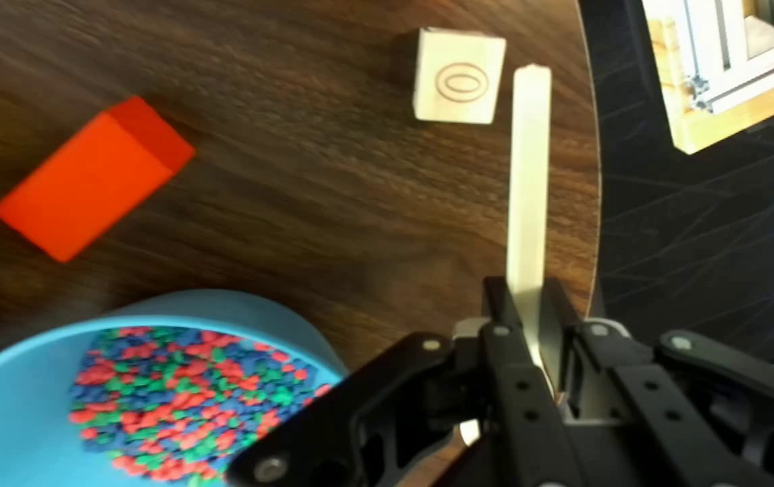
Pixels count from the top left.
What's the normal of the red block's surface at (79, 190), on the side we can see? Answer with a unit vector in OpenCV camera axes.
(0.03, 0.43, -0.90)
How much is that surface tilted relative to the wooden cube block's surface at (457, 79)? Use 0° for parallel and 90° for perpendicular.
1 degree
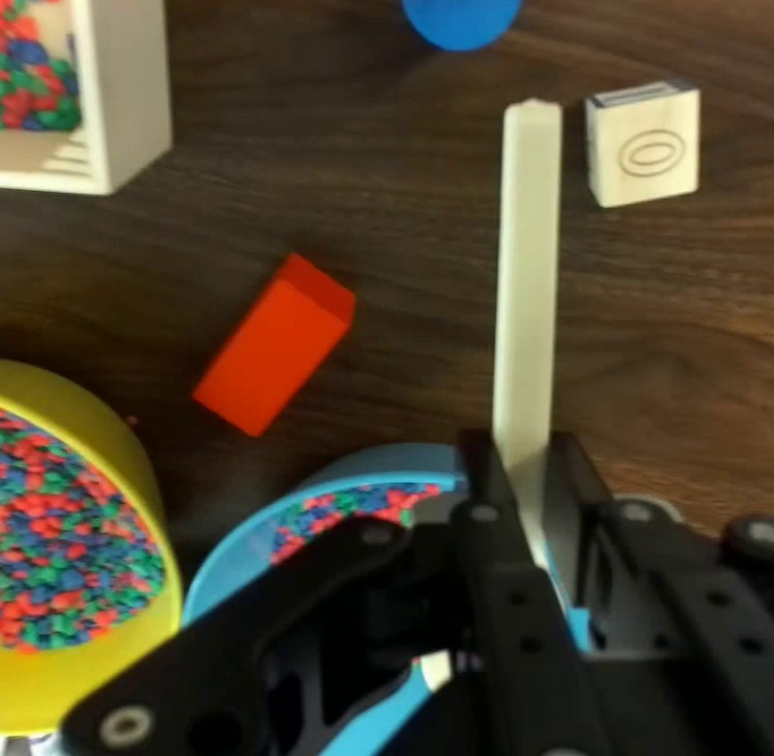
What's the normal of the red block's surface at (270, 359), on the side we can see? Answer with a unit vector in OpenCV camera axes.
(-0.06, 0.45, -0.89)
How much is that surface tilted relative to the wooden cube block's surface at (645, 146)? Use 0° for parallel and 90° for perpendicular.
1 degree
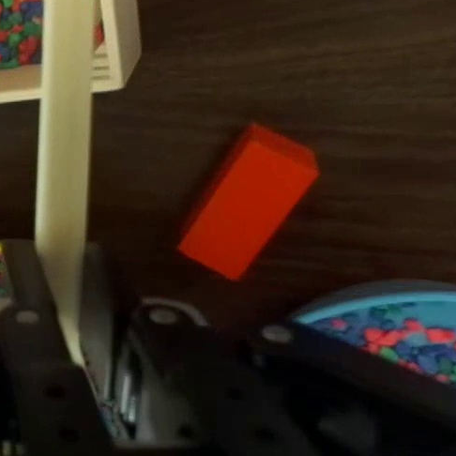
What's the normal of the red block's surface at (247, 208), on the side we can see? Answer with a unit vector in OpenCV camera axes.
(-0.04, 0.39, -0.92)
